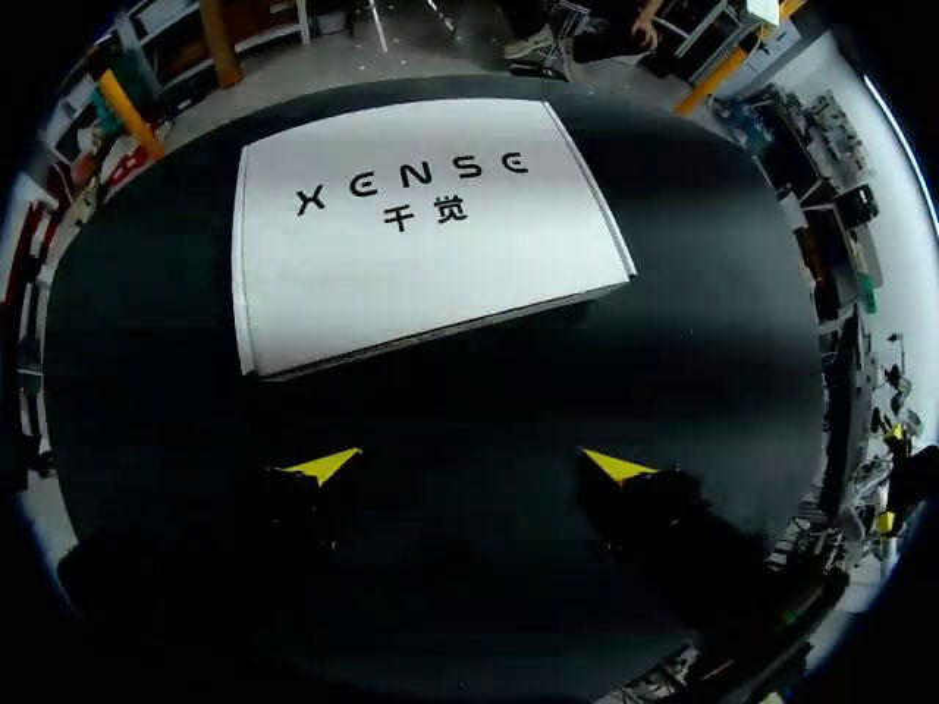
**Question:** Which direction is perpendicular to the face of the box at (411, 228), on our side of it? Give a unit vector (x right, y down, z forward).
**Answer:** [0.17, -0.12, -0.98]

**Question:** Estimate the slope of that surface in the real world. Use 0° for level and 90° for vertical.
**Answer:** 1 degree

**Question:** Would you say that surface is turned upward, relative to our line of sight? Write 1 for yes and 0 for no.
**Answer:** 1

